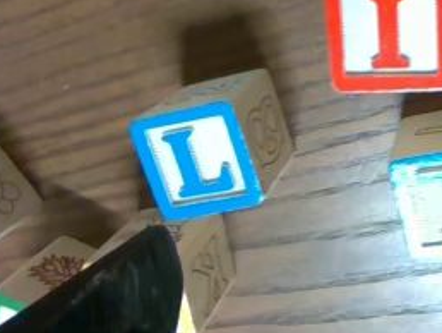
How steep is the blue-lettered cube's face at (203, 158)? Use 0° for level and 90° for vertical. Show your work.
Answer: Normal (right, down, forward): x=-0.37, y=0.43, z=-0.82
Up: x=-0.38, y=0.42, z=-0.83
Result: 1 degree
